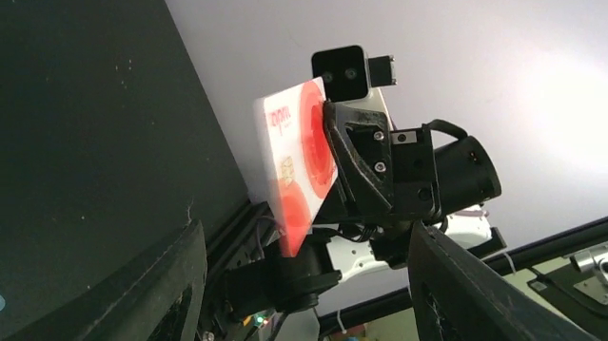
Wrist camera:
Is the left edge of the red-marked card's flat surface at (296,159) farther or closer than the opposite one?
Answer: closer
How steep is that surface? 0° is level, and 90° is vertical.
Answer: 19 deg
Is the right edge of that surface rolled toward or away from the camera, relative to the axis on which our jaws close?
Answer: away
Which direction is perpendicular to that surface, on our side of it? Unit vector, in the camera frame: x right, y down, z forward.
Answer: (0.94, -0.06, -0.33)
